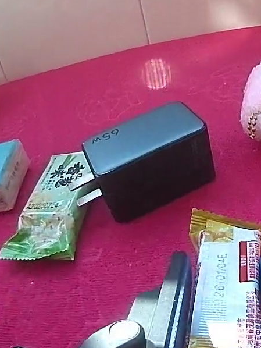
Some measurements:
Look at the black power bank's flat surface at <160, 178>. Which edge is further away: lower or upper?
lower
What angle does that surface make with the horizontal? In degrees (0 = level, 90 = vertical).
88°
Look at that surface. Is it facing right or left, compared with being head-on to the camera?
right
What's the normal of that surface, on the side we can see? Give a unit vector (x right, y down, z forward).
x=0.30, y=0.50, z=-0.81
